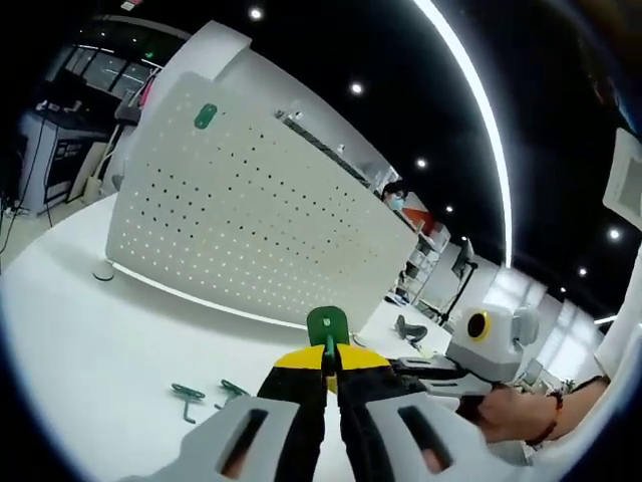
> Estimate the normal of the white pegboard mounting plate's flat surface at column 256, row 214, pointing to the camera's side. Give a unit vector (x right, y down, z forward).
x=0.45, y=0.35, z=-0.82
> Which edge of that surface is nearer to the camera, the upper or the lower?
Upper
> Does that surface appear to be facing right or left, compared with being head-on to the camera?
Right
